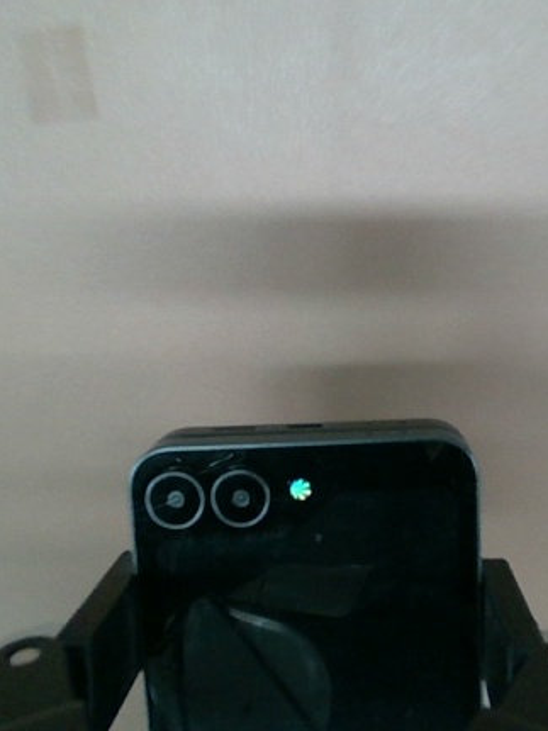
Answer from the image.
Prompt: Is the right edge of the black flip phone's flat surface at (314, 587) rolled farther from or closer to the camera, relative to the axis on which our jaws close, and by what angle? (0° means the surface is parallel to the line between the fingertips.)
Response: 0 deg

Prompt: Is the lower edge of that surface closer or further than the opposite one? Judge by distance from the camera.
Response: further

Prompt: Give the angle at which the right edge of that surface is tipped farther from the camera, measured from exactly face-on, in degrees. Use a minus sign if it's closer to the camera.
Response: -4

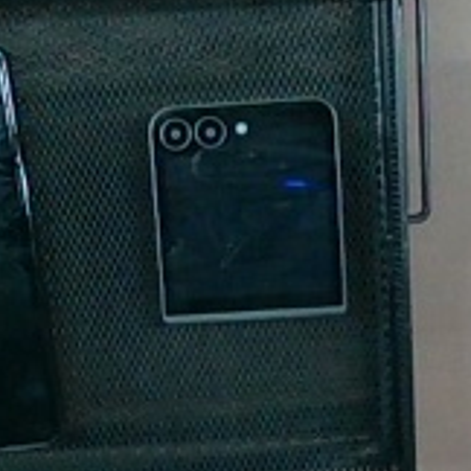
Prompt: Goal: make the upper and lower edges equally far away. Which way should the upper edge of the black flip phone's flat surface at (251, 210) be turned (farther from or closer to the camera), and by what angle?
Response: turn it farther from the camera by 3 deg

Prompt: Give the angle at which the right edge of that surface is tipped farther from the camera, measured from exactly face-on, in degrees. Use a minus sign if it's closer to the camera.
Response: -2

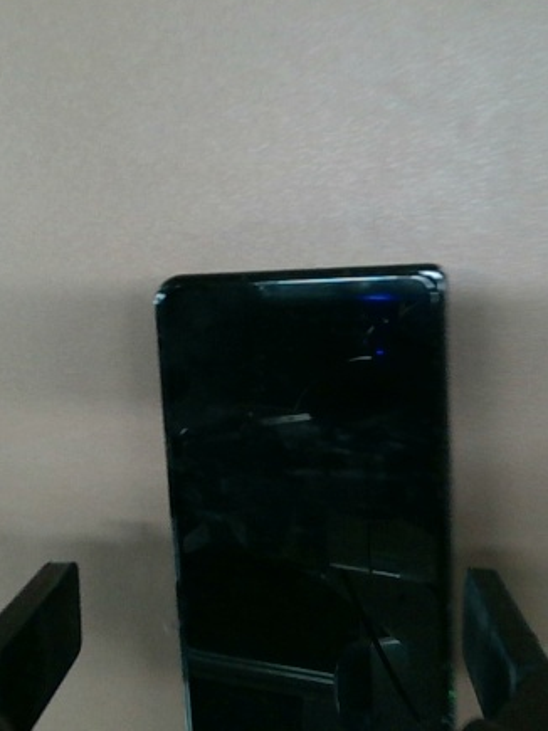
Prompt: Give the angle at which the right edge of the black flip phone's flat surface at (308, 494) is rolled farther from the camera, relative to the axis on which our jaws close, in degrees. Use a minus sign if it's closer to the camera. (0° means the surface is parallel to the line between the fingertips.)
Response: -10

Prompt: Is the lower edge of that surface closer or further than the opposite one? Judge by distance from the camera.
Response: further

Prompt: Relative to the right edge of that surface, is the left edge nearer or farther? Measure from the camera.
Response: farther

